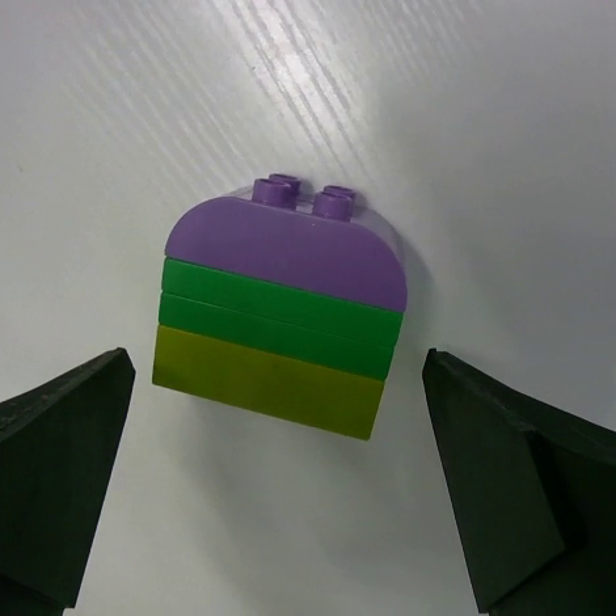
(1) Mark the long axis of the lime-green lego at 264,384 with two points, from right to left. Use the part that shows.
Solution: 376,414 and 151,352
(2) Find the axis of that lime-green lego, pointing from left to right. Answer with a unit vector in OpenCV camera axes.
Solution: [0.97, 0.25, -0.06]
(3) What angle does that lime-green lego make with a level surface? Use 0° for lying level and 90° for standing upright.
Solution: 2 deg
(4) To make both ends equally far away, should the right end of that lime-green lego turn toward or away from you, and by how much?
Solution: turn it away from me by 6 deg
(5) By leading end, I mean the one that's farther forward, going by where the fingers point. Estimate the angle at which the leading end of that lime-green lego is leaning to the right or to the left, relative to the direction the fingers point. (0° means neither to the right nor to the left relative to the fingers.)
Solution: left by 75 deg
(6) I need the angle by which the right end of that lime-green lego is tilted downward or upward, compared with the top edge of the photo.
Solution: down by 15 deg
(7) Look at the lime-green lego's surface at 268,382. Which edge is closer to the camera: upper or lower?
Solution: upper
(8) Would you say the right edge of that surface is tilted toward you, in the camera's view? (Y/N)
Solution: Y
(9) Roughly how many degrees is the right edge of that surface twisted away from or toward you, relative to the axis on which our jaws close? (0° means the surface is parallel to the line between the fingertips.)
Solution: toward by 9 deg
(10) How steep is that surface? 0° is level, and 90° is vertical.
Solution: 3 deg
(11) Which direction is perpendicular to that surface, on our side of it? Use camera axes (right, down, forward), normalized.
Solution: [-0.14, 0.30, -0.94]
